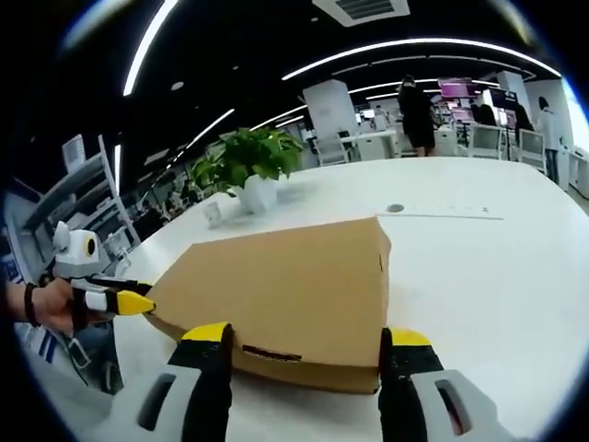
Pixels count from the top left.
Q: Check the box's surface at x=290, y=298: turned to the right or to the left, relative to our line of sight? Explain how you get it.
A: Normal (right, down, forward): (-0.32, -0.85, -0.41)
Result: Left
